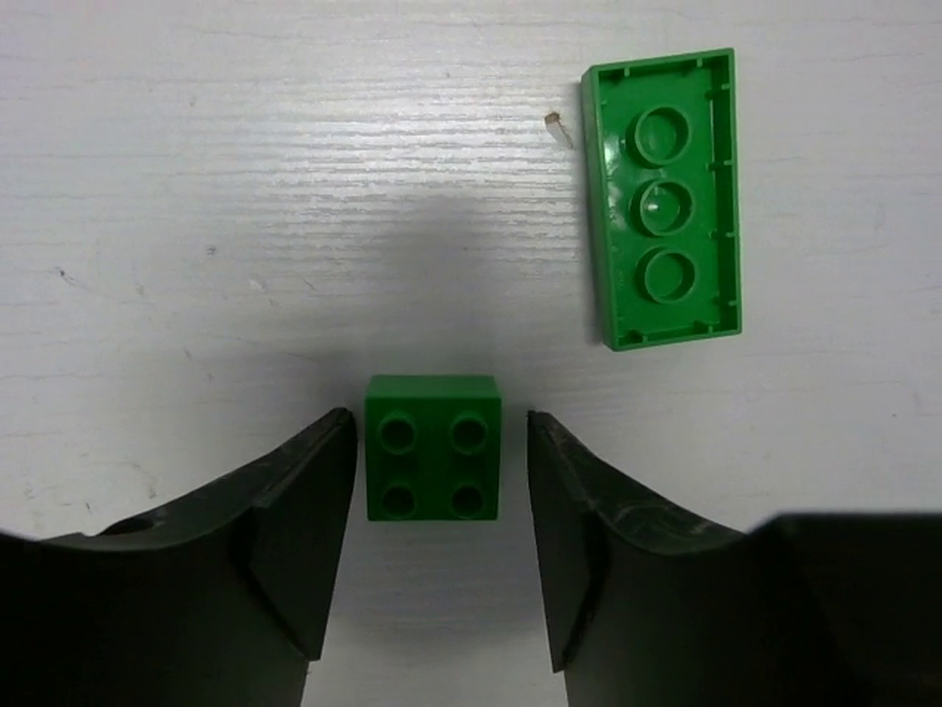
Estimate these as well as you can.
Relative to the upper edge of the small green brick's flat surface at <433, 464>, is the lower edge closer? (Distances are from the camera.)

no

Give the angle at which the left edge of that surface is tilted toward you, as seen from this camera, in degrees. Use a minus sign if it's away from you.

2

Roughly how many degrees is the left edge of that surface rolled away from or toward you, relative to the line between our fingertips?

toward by 5°

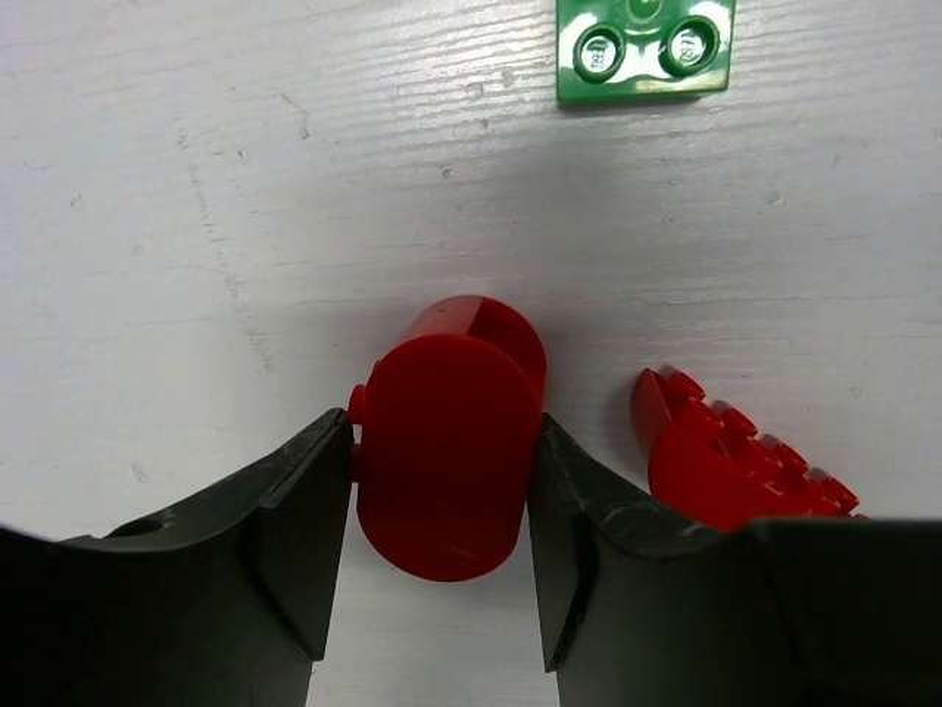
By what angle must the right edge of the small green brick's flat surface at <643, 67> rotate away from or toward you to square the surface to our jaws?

turn it away from me by 6°

